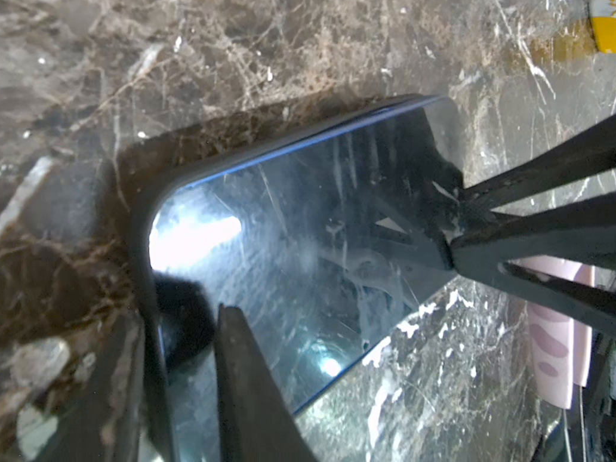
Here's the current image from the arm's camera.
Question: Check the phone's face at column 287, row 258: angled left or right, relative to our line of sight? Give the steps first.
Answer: Normal (right, down, forward): x=0.77, y=0.20, z=-0.61
Result: Right.

